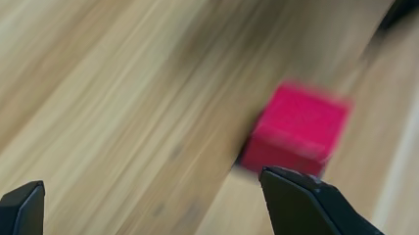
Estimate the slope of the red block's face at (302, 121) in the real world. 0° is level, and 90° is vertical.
3 deg
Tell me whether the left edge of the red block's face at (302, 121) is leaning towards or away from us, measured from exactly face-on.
towards us
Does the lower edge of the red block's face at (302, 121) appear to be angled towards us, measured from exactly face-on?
yes
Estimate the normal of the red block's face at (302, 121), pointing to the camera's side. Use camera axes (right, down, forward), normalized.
(0.11, -0.59, -0.80)
